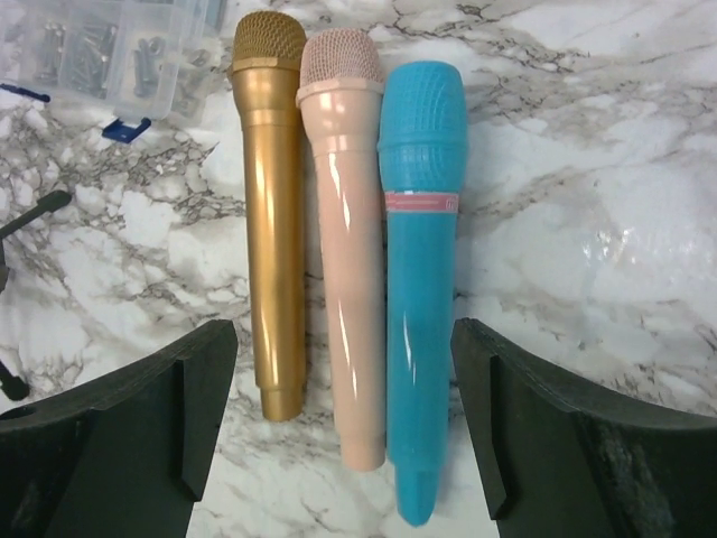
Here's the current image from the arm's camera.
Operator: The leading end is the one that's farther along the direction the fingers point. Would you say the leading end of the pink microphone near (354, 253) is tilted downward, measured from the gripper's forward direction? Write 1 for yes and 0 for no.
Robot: 0
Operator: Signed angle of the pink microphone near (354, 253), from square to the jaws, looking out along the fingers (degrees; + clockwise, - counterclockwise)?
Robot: -4
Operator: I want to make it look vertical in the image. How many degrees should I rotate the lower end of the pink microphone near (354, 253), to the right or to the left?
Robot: turn it to the left by 4 degrees
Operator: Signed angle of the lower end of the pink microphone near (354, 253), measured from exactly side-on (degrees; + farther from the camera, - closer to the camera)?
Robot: 4
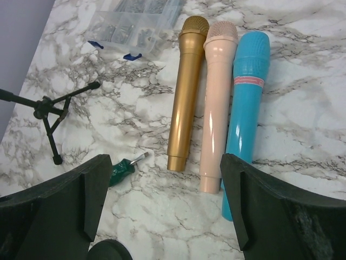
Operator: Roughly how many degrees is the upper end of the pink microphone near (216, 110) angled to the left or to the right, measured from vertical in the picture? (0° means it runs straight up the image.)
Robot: to the right by 5 degrees
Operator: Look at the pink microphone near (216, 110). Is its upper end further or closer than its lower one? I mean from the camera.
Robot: further
